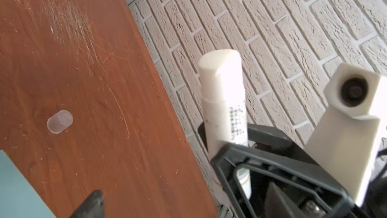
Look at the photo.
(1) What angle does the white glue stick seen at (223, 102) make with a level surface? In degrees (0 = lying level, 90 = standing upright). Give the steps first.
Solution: Ends: lower (228, 159); upper (218, 49)
Axis, upper to lower (right, down, forward): (0.13, 0.85, 0.51)
Up: (0.82, -0.44, -0.36)
Result: 27 deg
